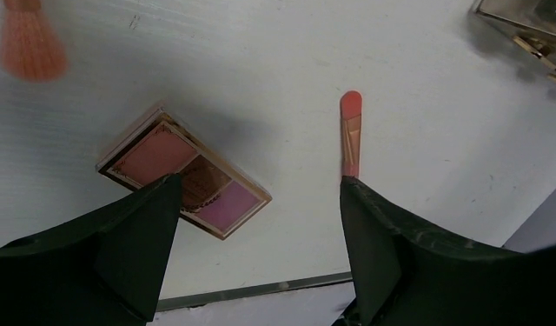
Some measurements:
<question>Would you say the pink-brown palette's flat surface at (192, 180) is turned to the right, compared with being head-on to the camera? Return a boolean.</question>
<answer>true</answer>
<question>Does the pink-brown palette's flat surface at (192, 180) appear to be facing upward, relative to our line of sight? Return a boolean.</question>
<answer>false</answer>
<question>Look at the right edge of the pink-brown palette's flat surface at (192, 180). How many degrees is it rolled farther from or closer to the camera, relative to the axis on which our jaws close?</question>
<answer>25° farther</answer>
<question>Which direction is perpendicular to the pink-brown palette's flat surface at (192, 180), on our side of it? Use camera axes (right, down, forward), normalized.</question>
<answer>x=0.43, y=0.59, z=-0.68</answer>
